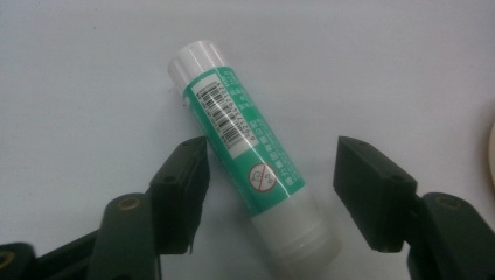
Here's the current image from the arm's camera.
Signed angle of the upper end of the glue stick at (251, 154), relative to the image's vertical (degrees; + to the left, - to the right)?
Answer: 31
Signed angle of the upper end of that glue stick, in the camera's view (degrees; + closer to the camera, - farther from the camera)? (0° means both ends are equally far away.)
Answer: -8
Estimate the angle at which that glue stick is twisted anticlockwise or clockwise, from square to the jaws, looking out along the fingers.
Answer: Anticlockwise by 35 deg
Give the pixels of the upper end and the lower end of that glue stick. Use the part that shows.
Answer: (185, 46) and (320, 268)
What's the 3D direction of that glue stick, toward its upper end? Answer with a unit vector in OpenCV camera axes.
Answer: x=-0.51, y=-0.84, z=0.17
